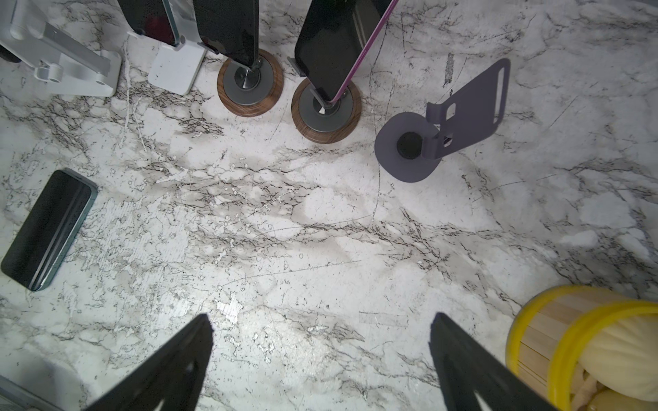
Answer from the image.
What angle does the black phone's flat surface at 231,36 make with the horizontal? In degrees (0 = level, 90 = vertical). 59 degrees
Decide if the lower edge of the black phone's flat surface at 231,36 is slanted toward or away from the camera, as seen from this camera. Away
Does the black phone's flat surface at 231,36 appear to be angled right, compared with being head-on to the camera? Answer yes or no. No
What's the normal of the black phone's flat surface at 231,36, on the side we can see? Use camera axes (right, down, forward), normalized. [-0.39, 0.72, -0.57]
